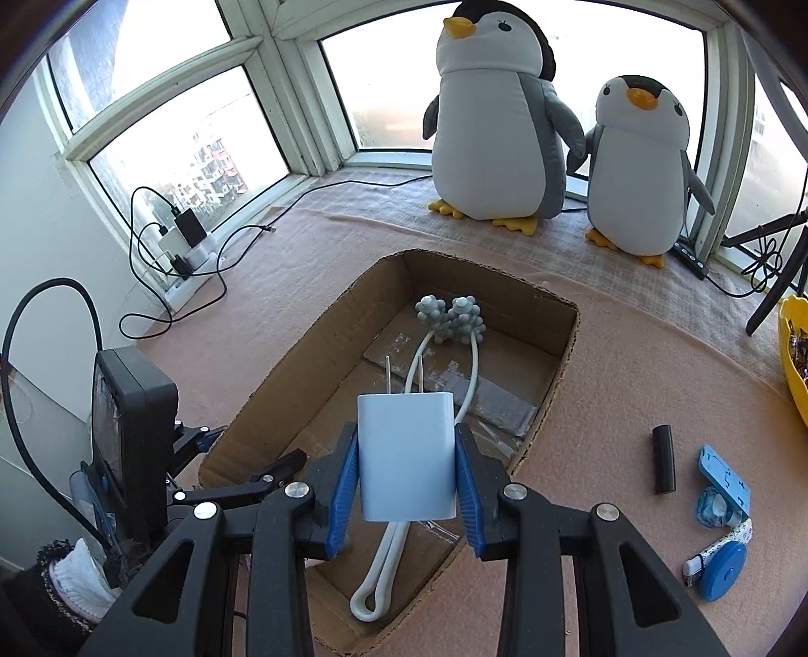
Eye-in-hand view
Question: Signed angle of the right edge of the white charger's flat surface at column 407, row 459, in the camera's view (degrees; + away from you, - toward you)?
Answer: 0

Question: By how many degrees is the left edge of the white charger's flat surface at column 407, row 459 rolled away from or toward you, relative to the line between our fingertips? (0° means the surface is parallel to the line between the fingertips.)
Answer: away from me by 1°

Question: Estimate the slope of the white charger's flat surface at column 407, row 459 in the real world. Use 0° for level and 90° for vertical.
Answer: 24°

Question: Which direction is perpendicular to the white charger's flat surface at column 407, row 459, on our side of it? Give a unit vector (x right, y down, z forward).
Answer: x=-0.02, y=-0.30, z=-0.95

